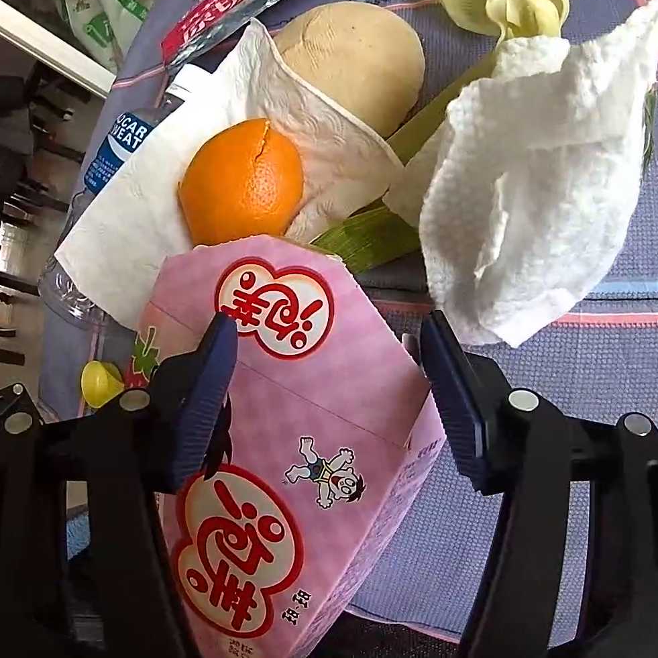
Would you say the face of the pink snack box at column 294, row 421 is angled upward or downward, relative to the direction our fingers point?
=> up
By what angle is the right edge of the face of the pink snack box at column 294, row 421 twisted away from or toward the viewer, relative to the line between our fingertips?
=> 24 degrees toward
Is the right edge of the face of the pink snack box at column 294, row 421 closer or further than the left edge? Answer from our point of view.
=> closer
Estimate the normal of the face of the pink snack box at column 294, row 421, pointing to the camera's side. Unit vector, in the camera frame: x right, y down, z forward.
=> [-0.40, -0.10, -0.91]
